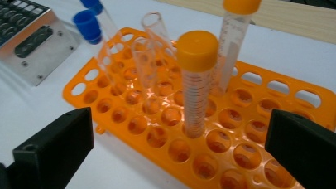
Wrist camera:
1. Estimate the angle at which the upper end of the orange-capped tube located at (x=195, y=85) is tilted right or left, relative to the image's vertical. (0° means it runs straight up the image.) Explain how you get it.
Ends: upper (x=198, y=30); lower (x=193, y=138)
Result: right by 3°
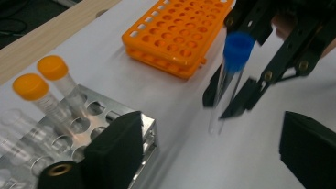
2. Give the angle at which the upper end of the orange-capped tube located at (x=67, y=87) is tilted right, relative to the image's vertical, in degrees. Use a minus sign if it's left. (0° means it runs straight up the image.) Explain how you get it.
Ends: upper (x=45, y=57); lower (x=87, y=115)
Result: -36
